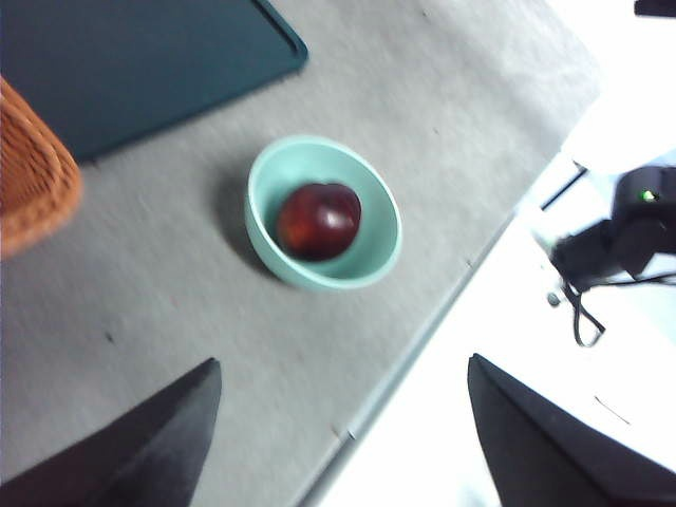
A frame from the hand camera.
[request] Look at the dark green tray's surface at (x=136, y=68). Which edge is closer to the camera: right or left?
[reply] left
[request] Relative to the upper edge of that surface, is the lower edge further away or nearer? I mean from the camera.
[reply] nearer
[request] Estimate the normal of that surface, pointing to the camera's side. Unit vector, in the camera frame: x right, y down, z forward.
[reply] (0.47, -0.41, -0.78)
